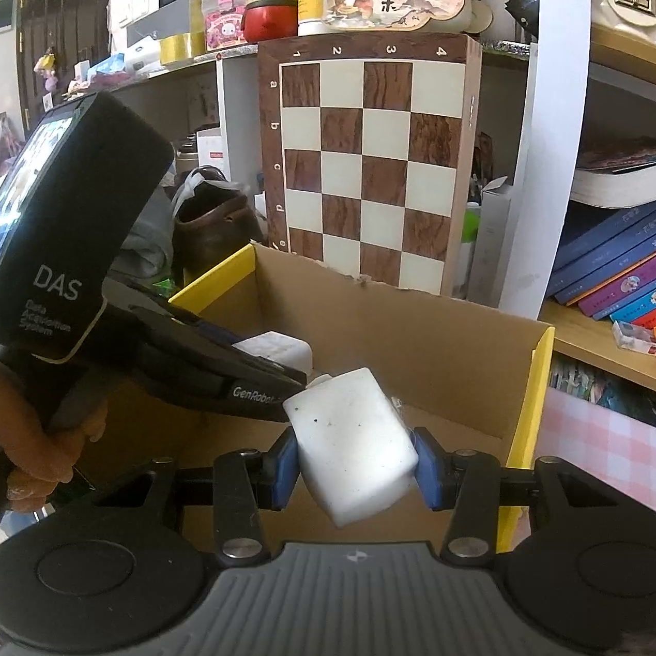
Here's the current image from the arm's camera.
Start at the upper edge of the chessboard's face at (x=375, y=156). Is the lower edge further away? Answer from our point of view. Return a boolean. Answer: true
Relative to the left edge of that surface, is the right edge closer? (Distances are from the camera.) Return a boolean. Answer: true
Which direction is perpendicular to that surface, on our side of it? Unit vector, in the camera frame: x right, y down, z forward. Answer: x=-0.52, y=0.52, z=-0.68
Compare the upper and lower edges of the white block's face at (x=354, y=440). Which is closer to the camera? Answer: lower
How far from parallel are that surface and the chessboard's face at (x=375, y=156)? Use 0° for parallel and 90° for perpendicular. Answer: 80 deg
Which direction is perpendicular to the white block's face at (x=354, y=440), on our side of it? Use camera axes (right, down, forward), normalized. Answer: x=-0.04, y=-0.68, z=-0.74
